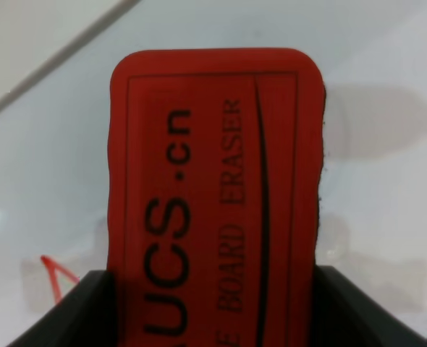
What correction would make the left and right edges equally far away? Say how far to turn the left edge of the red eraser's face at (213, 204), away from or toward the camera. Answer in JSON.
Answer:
{"turn": "toward", "degrees": 6}
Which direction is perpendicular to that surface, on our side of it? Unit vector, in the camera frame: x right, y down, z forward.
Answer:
x=-0.10, y=0.05, z=-0.99
